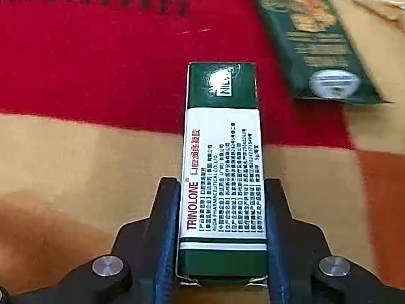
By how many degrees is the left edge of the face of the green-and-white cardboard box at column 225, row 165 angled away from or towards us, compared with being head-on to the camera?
5° towards
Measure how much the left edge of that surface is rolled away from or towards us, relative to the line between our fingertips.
3° towards
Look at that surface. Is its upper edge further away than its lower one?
yep
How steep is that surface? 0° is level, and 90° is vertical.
9°
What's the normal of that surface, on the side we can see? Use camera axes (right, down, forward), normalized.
[0.03, -0.52, -0.85]
